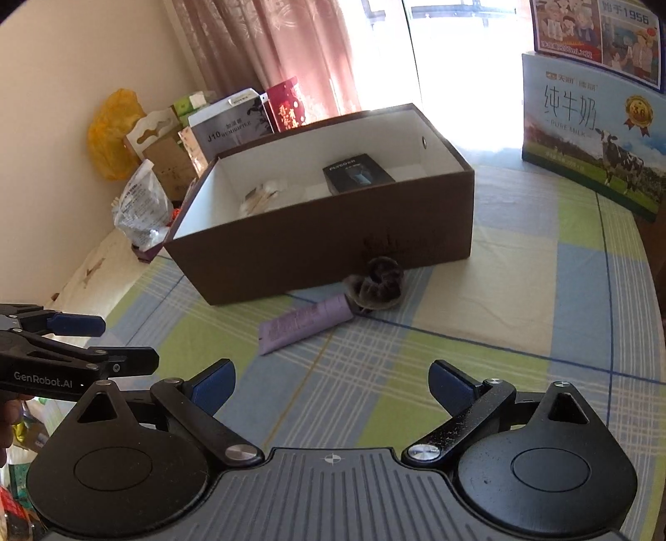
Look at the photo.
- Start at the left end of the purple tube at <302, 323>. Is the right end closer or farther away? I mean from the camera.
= Closer
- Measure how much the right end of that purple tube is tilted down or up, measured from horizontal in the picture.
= Up by 21°
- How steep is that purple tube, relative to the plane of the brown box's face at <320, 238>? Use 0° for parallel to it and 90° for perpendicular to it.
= 6°
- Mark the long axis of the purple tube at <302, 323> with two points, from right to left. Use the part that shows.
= <349, 305> and <254, 342>
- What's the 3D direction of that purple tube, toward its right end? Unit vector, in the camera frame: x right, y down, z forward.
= x=0.90, y=-0.39, z=-0.22
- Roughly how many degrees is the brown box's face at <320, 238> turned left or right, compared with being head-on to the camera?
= 0°
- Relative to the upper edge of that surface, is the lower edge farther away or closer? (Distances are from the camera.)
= Farther away
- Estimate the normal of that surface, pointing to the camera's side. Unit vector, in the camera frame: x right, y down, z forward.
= x=0.03, y=0.72, z=-0.70
